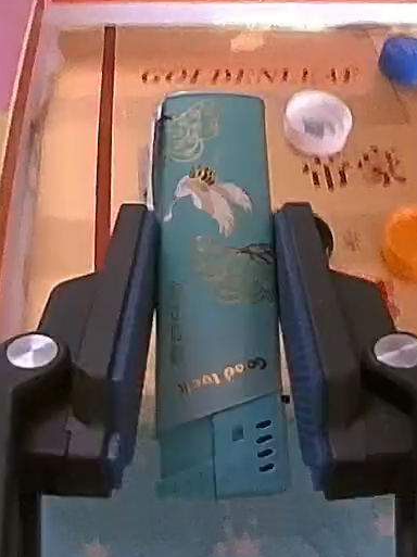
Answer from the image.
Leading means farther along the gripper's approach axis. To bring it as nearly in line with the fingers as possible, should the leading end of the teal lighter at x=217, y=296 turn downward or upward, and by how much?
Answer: turn it 36° down
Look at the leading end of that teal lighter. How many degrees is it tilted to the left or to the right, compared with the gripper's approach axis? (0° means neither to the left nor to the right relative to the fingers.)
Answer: 0°
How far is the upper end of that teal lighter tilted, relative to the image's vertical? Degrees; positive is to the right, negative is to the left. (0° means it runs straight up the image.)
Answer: 0
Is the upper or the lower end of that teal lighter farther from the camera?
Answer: upper
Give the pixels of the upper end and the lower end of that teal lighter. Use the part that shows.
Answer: x=217, y=92 and x=217, y=497
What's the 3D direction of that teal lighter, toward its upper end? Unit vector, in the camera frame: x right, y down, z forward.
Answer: [0.01, -0.94, 0.33]
